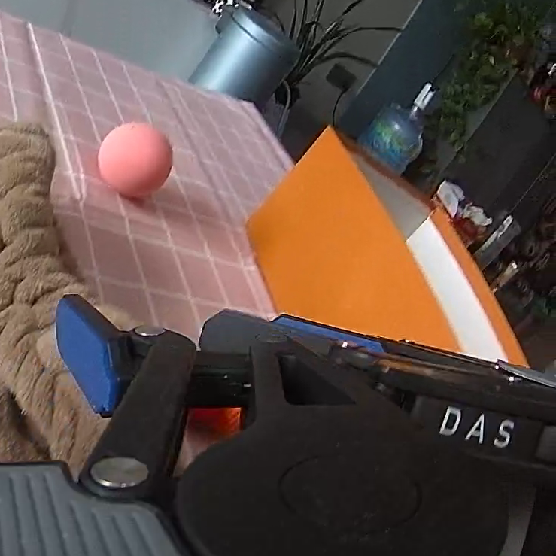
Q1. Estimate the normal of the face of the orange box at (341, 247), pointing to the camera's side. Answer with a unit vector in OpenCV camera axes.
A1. [-0.65, -0.22, -0.72]

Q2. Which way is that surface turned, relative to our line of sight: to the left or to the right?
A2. left

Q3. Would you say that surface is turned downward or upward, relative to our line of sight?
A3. up

